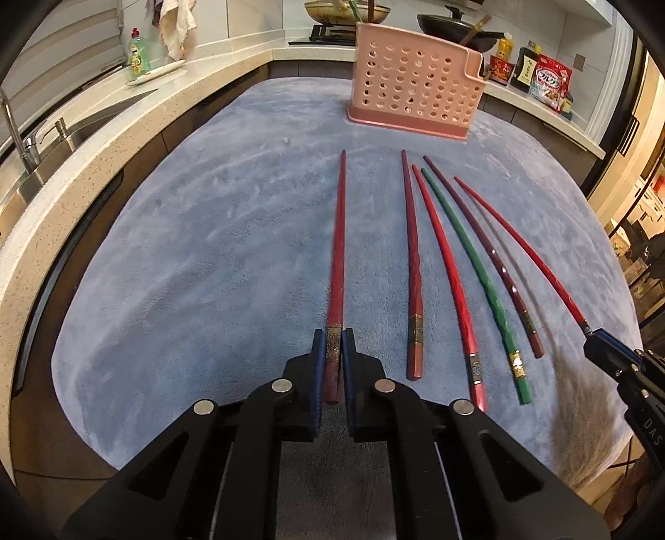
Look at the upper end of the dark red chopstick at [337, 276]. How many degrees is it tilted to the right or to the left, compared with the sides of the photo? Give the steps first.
Ends: upper [343, 150]; lower [330, 402]
Result: To the right by 3 deg.
